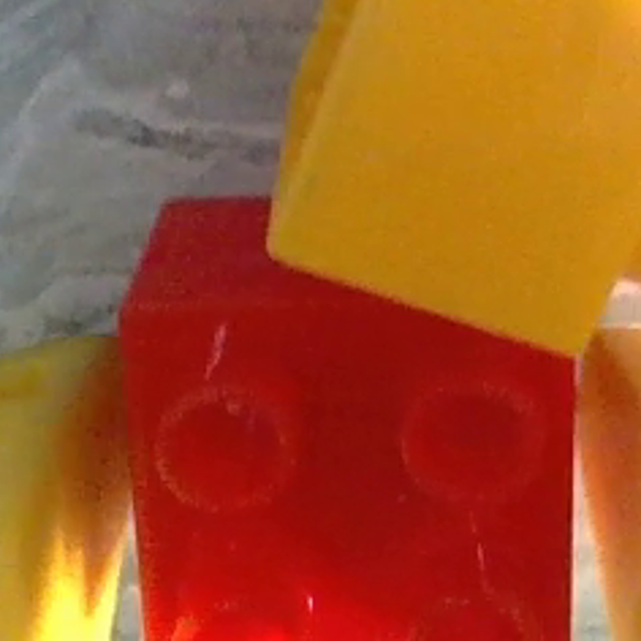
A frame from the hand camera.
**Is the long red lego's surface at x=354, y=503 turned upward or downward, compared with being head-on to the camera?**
Downward

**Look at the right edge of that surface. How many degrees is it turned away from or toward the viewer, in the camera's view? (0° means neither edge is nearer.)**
3 degrees toward the viewer

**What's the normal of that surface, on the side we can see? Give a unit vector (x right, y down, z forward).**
(-0.08, 0.44, -0.90)

